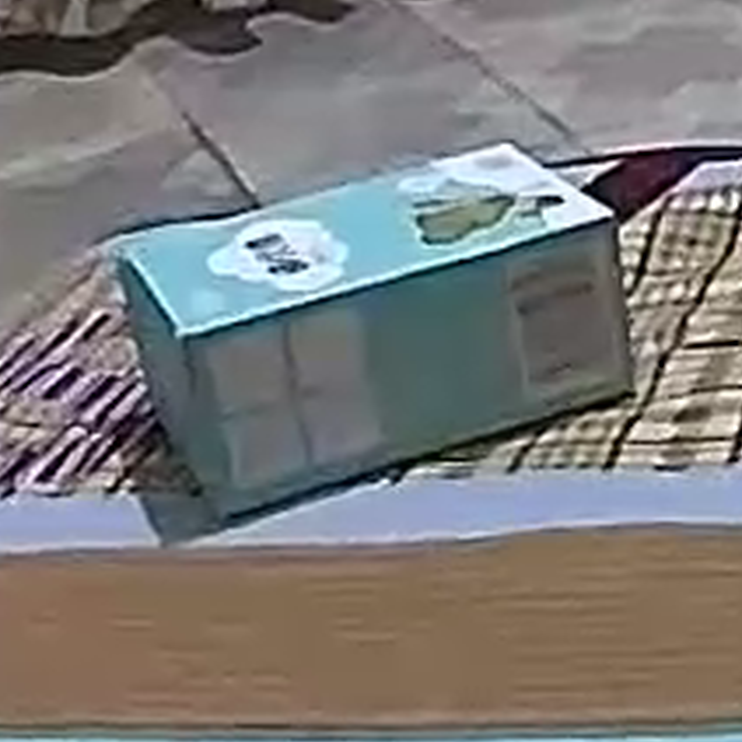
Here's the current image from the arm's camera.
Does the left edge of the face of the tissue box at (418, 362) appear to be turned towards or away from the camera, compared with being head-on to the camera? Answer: towards the camera
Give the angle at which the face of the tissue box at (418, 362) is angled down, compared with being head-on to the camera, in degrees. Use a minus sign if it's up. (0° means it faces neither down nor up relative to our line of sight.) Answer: 16
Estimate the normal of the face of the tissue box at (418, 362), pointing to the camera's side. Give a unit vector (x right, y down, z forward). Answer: [0.29, 0.27, -0.92]
